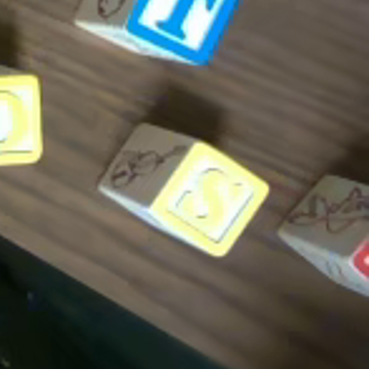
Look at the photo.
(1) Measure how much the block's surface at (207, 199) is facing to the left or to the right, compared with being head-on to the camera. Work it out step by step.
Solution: Normal (right, down, forward): x=0.57, y=0.23, z=-0.79
Result: 37 degrees to the right
